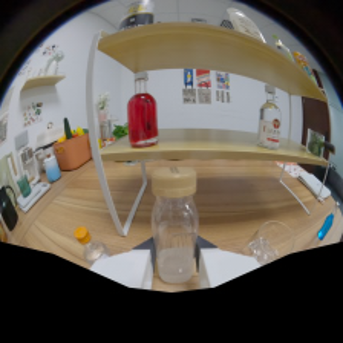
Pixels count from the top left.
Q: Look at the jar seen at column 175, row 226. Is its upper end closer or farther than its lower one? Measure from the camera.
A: Closer.
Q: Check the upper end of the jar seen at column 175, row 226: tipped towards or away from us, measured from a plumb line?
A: Away from us.
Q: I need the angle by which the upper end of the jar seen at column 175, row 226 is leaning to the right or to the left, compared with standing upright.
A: To the right by 1°.
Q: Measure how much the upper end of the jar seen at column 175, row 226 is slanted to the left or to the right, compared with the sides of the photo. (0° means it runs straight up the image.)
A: 0°.
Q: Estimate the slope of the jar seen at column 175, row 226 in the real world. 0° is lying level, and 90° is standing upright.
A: 70°.
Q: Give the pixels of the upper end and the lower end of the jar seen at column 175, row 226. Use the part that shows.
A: column 175, row 167 and column 174, row 282
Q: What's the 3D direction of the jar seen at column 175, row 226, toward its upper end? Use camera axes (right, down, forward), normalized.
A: [-0.01, -1.00, -0.09]
